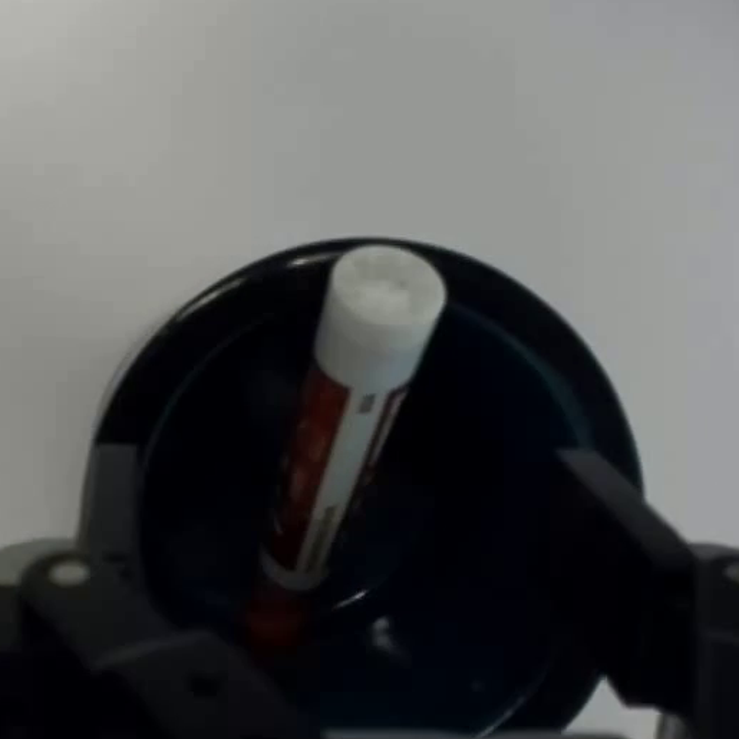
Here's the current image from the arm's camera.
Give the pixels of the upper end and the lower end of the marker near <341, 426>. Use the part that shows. <401, 249> and <281, 602>
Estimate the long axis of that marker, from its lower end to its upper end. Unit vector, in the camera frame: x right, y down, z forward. [0.23, -0.67, -0.70]
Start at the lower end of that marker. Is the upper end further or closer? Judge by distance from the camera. closer
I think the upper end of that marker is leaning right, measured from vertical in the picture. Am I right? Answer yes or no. yes
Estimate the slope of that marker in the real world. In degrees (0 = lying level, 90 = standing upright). 45 deg
